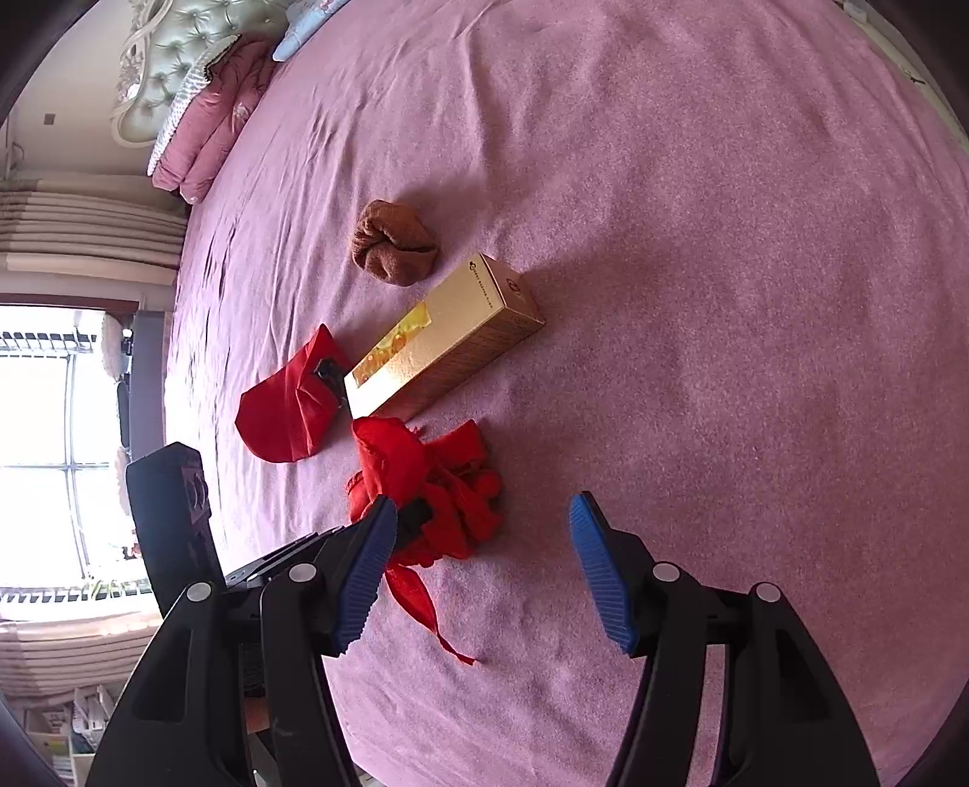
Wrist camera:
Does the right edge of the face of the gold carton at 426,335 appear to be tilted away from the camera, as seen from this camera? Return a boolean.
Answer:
False
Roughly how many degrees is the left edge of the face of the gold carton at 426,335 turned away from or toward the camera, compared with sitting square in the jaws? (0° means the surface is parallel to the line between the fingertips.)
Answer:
Away by 37 degrees
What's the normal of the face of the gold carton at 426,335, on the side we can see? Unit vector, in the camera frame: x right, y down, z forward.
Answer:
(-0.59, -0.02, -0.81)
